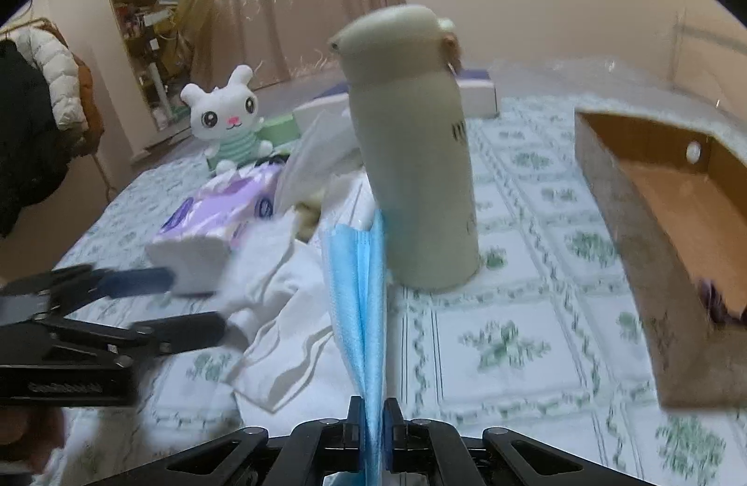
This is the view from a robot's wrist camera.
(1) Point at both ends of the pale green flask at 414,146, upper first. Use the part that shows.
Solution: 380,9 and 440,289
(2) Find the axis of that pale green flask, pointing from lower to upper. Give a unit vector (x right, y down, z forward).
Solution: (-0.23, -0.84, -0.50)
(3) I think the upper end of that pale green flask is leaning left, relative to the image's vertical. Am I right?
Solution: Yep.
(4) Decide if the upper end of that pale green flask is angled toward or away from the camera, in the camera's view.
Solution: Toward.
